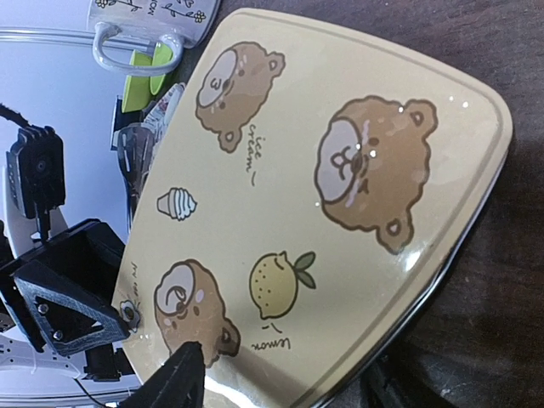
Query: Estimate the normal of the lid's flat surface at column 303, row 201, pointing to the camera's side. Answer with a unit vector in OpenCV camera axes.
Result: (-0.56, -0.05, -0.82)
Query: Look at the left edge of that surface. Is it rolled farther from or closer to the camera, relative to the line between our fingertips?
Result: Farther from the camera
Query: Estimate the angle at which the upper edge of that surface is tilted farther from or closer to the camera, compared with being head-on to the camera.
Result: Farther from the camera by 4 degrees
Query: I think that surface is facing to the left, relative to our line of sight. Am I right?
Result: Yes
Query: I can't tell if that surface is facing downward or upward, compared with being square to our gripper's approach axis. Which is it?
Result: Upward
